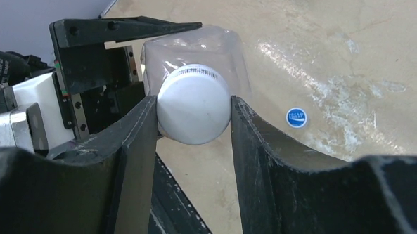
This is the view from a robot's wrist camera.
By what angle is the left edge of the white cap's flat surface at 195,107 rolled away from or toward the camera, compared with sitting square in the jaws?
0 degrees.

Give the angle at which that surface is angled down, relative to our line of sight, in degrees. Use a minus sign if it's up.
18

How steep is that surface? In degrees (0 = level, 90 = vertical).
40 degrees.

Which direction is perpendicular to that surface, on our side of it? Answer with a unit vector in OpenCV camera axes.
(0.03, 0.34, -0.94)

